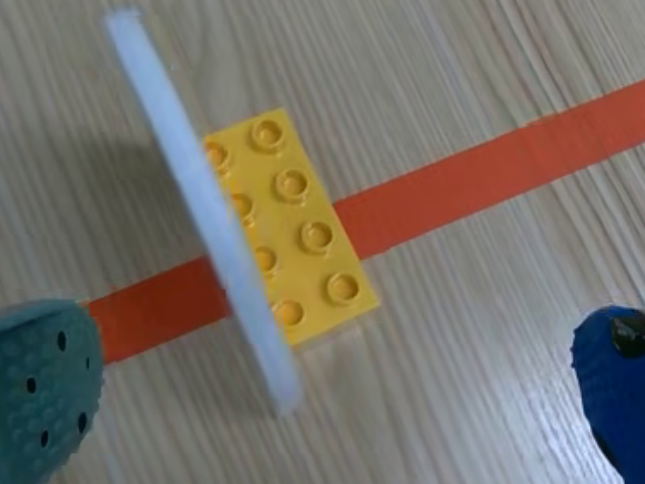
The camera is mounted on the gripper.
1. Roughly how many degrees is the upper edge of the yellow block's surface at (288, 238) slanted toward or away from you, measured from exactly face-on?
17 degrees away
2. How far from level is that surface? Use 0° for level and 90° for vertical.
4 degrees
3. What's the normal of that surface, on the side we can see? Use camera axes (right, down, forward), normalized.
x=0.04, y=-0.29, z=-0.96
